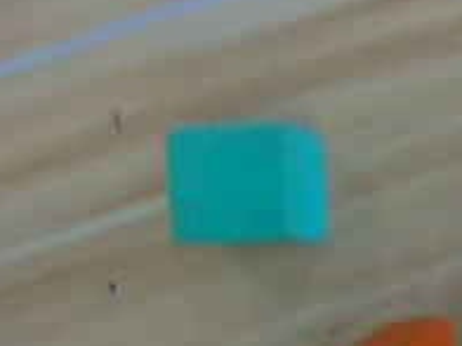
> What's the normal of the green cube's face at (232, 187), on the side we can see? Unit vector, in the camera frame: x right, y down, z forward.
x=-0.40, y=-0.11, z=-0.91
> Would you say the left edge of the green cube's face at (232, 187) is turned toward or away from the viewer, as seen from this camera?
Away.
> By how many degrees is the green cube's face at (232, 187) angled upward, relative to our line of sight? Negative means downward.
6
